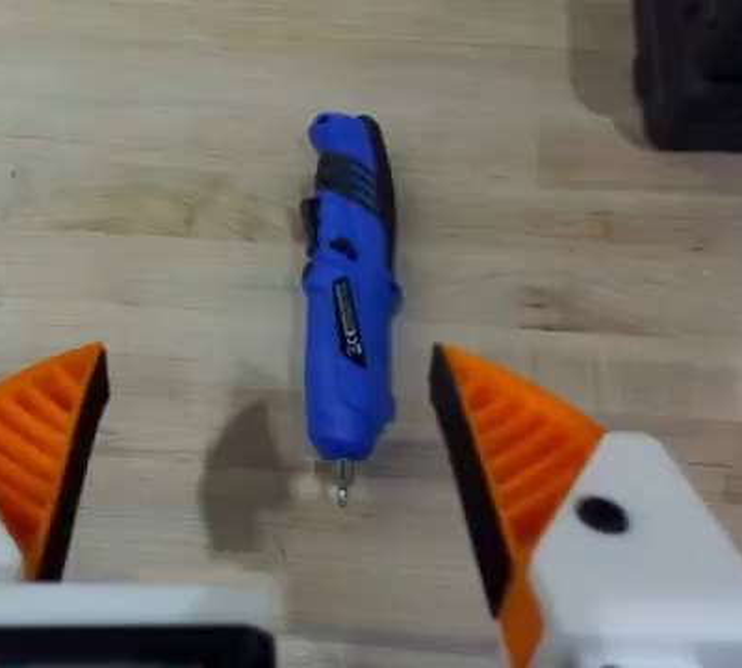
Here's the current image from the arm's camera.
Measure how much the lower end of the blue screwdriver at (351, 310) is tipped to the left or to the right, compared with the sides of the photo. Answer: 0°
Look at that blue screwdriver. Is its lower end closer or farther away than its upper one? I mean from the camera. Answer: Closer
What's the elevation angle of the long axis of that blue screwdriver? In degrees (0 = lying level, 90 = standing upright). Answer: 2°
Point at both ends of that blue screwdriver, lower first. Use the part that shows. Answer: (349, 505) and (352, 112)
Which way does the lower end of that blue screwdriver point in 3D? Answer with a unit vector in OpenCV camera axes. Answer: (0.00, 0.97, -0.25)
